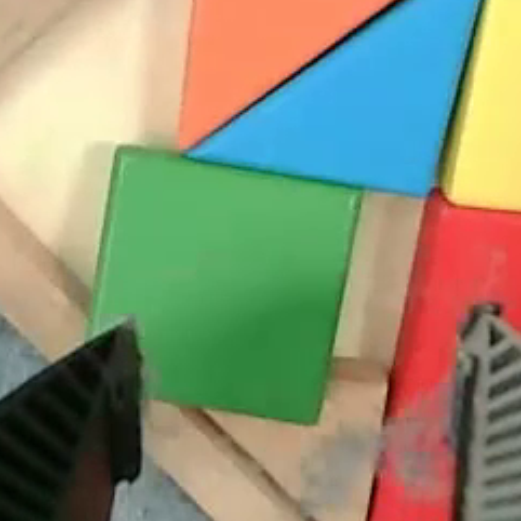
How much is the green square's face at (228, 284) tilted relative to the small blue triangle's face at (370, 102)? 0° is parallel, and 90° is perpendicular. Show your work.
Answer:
Normal (right, down, forward): [0.02, 0.39, -0.92]
Other normal: [0.00, 0.43, -0.90]
Result: 3°
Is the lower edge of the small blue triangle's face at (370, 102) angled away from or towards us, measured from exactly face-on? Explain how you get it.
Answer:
Normal (right, down, forward): [0.00, 0.43, -0.90]
Result: away
